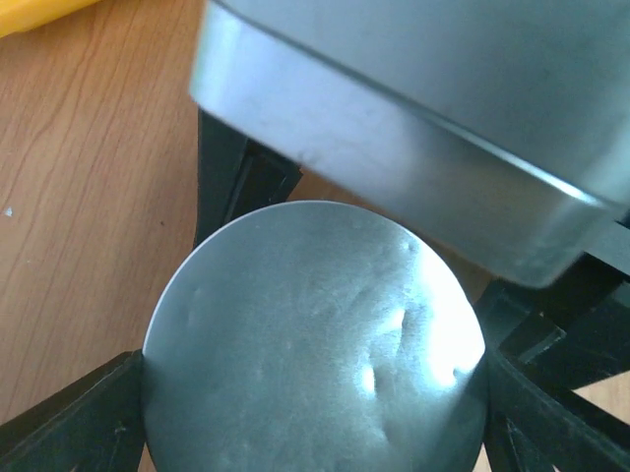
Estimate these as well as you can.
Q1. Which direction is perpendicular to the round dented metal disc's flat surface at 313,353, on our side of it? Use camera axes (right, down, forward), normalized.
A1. (-0.02, -0.26, -0.97)

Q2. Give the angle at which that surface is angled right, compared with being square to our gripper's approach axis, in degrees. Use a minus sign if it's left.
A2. -2

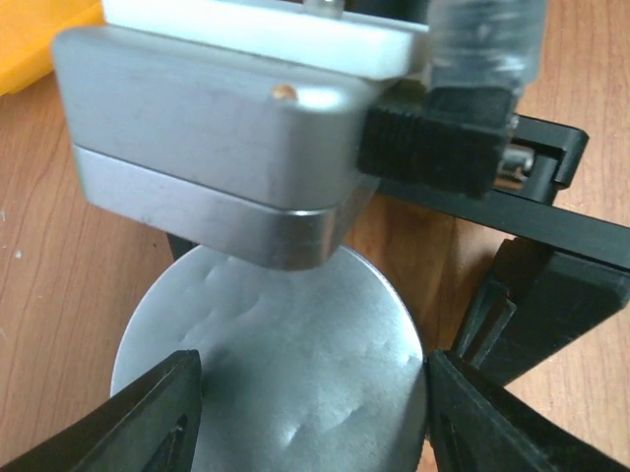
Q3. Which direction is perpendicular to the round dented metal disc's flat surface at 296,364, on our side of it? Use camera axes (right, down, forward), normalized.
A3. (-0.13, -0.30, -0.95)

